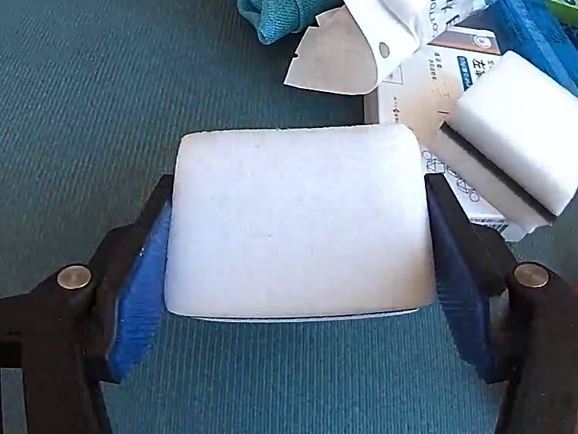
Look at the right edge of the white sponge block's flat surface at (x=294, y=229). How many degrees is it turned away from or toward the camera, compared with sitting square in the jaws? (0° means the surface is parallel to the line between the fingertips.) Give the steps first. Normal (right, down, forward): x=-0.08, y=-0.23, z=-0.97
Line between the fingertips: x=1.00, y=0.01, z=-0.02
Result: toward by 4°
